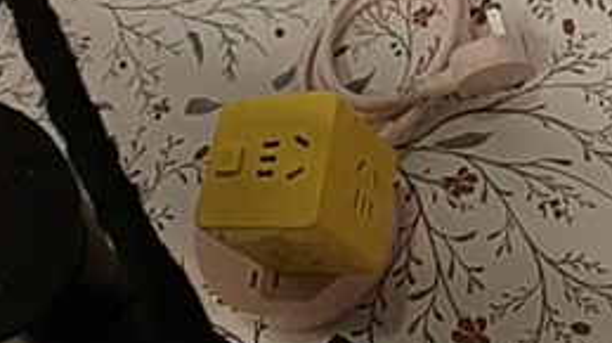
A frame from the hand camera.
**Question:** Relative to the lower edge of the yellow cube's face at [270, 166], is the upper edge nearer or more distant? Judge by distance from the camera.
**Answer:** more distant

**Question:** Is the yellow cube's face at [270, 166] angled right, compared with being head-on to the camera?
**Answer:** nope

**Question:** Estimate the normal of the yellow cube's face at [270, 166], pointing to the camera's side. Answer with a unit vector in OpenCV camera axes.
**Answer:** [-0.49, -0.40, -0.77]

